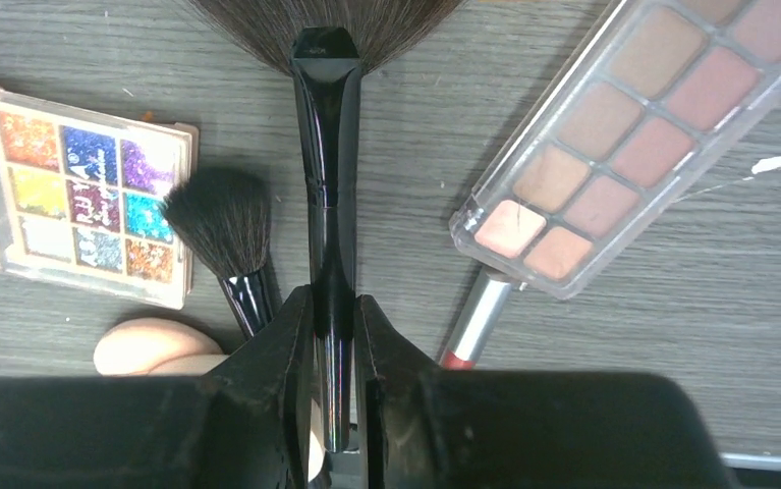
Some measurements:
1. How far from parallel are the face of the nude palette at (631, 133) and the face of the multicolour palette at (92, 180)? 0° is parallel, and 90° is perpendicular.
3°
